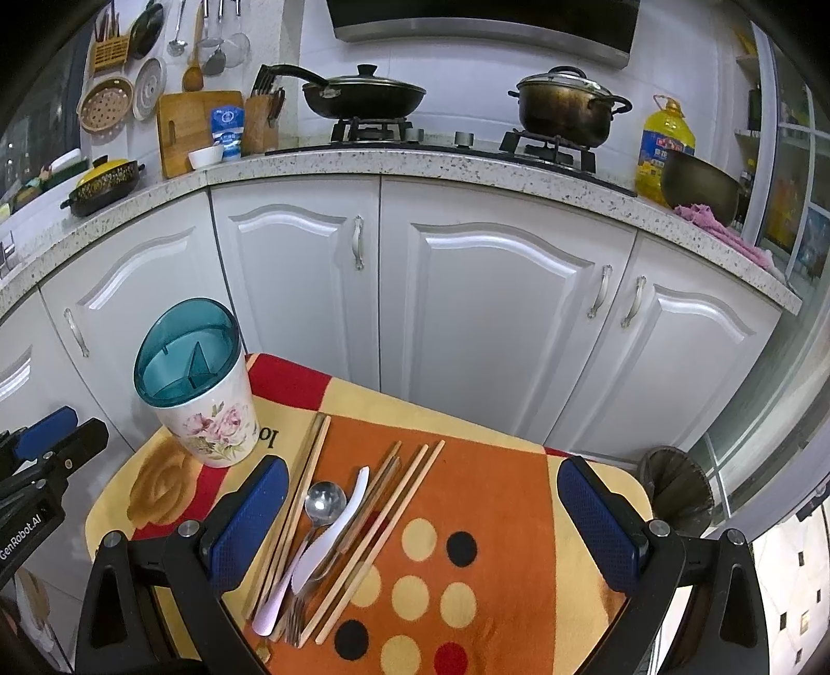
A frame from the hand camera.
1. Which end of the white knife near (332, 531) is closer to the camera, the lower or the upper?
The lower end
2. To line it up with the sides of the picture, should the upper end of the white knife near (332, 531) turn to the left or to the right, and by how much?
Turn it 36 degrees to the left
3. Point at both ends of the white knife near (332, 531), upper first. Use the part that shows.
(375, 471) and (290, 590)
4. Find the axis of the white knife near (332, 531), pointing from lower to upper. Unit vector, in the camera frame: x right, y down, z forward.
[0.35, -0.31, 0.89]
